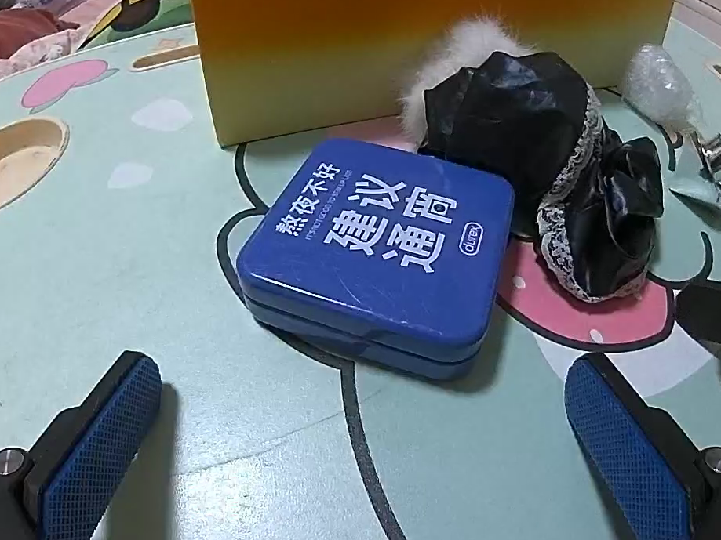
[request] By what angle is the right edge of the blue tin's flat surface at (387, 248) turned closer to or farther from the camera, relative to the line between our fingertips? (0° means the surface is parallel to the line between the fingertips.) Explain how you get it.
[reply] Normal (right, down, forward): (0.00, -0.61, -0.79)
Line between the fingertips: (1.00, 0.00, 0.02)
Result: Closer to the camera by 1°.
